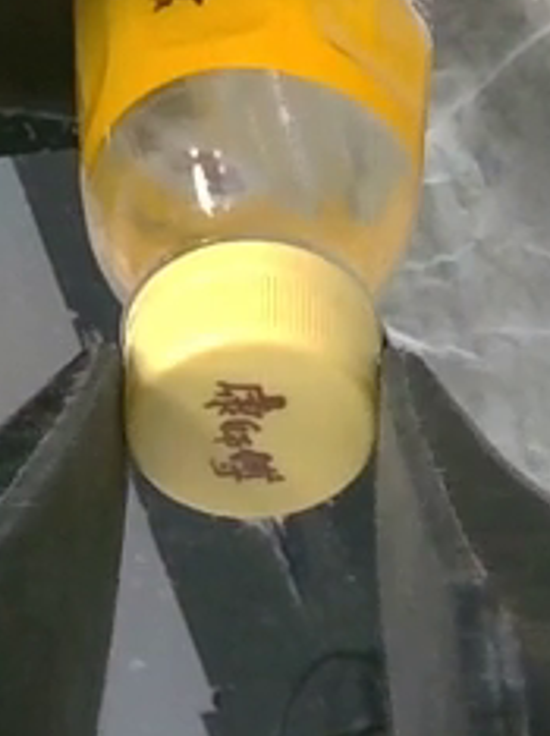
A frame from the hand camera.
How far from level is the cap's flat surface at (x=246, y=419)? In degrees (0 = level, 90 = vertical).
37 degrees.
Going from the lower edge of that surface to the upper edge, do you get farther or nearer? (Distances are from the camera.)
Nearer.
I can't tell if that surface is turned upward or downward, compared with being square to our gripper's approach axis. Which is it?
Upward.
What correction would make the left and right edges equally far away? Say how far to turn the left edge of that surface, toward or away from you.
Turn it 5 degrees toward me.
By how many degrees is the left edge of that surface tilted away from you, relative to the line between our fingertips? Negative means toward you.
2
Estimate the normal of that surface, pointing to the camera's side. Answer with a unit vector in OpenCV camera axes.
(-0.06, 0.55, -0.84)
